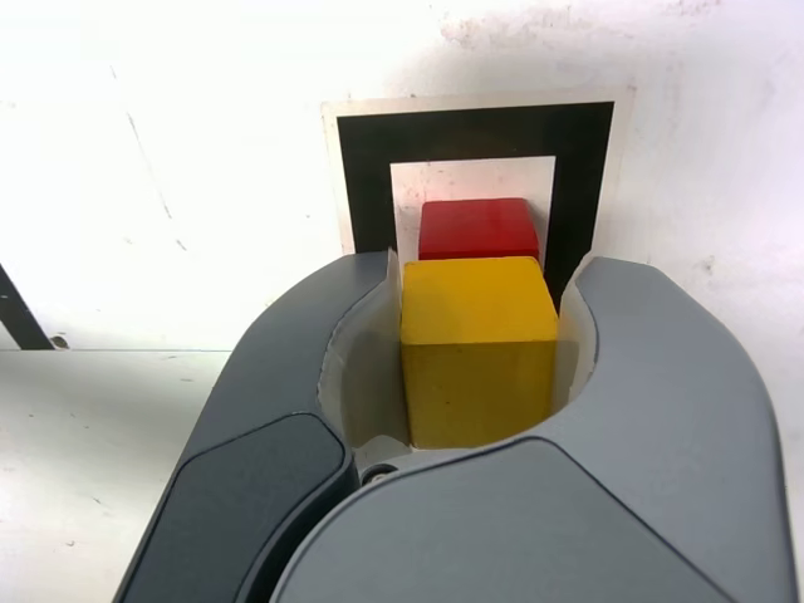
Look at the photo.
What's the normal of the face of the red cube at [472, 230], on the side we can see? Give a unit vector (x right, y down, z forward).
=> (-0.09, -0.79, -0.60)
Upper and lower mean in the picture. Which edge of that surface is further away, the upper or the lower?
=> upper
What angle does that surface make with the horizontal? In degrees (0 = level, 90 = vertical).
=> 87°
